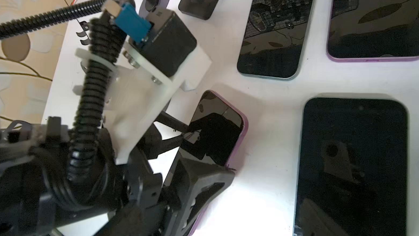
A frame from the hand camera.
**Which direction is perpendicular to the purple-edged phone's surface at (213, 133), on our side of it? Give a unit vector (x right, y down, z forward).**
x=-0.69, y=-0.16, z=-0.71

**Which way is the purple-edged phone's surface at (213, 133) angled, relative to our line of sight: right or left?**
left

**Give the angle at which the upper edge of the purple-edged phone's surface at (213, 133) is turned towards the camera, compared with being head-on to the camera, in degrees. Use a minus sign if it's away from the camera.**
-8

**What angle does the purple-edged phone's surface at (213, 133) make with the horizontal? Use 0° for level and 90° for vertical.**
9 degrees

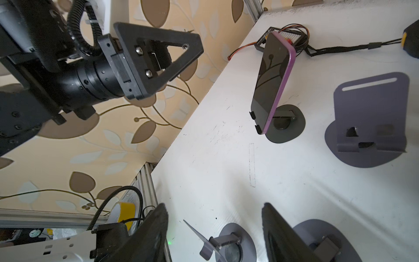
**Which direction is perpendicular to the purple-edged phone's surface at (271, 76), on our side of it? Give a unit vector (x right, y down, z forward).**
x=-1.00, y=0.06, z=-0.05

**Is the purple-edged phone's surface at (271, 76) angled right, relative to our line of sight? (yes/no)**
no

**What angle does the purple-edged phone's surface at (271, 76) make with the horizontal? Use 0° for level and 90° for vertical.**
49 degrees

